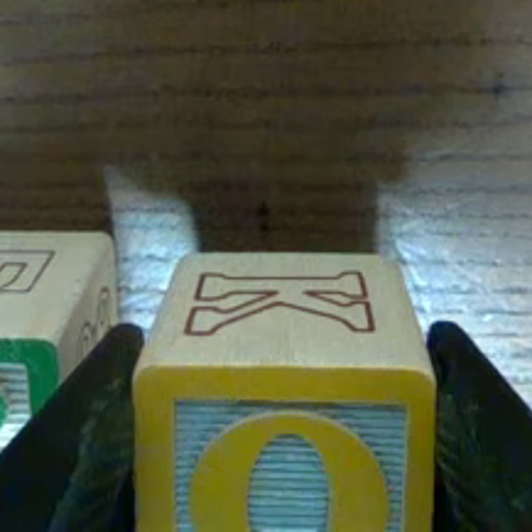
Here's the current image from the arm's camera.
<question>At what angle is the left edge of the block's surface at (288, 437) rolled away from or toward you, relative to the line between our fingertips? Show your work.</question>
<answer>Normal (right, down, forward): [0.00, 0.38, -0.92]
Line between the fingertips: [1.00, 0.01, 0.00]
Result: 0 deg</answer>
